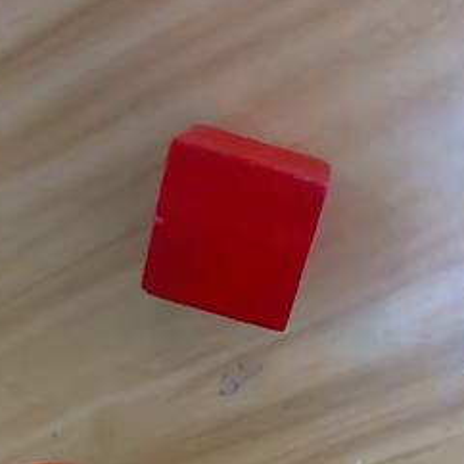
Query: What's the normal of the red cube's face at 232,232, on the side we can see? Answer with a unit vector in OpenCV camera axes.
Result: (-0.12, 0.20, -0.97)
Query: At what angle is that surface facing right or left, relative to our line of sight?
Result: left by 7 degrees
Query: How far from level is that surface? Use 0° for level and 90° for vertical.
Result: 1 degree
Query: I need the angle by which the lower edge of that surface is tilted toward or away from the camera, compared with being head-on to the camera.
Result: away from the camera by 11 degrees
